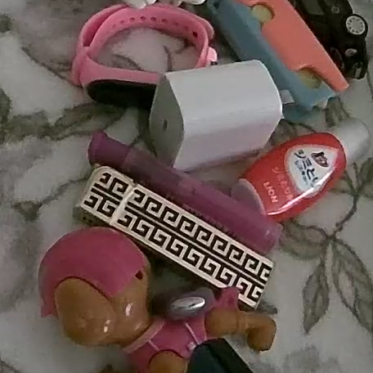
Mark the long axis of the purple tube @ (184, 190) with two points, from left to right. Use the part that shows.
(90, 140) and (276, 243)
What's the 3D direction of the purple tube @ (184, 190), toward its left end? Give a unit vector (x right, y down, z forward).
x=-0.88, y=-0.47, z=-0.05
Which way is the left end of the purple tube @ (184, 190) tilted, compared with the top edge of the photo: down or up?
Up
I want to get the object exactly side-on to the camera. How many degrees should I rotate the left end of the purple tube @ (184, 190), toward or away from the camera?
Turn it 3 deg away from the camera
